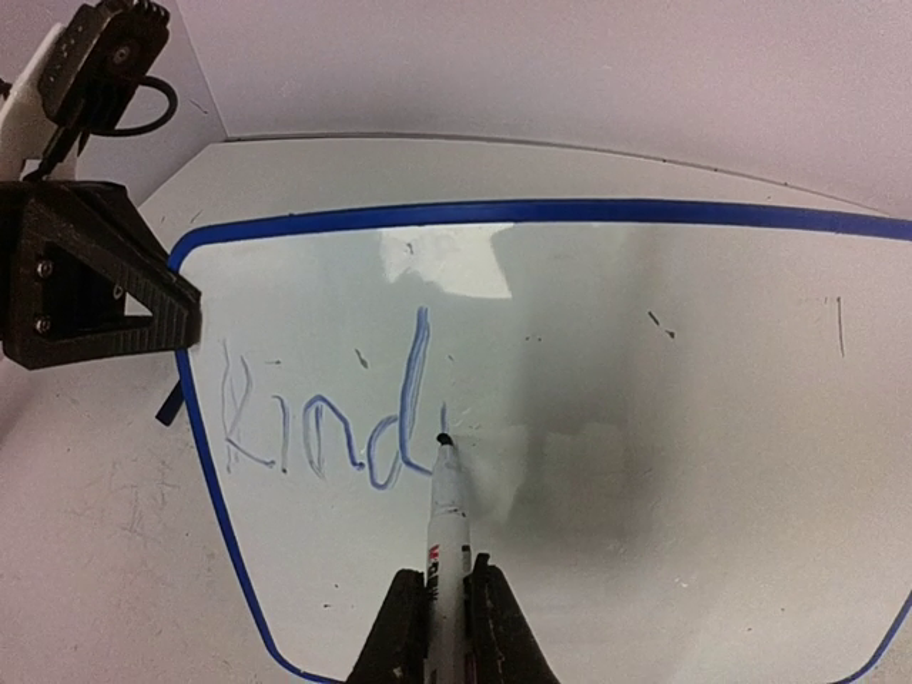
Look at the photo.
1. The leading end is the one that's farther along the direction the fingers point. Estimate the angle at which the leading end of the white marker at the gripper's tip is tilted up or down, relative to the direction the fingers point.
down by 10 deg
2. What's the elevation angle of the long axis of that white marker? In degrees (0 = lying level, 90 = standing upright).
33 deg
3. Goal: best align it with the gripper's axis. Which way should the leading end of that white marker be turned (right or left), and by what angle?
turn it left by 1 deg
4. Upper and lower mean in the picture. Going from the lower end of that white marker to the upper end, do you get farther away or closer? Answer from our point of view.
farther away
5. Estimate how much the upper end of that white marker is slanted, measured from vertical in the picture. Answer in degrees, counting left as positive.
-1
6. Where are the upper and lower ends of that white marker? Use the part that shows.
x=449, y=433 and x=446, y=683
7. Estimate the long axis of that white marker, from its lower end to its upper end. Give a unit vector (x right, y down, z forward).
[-0.01, -0.29, 0.96]
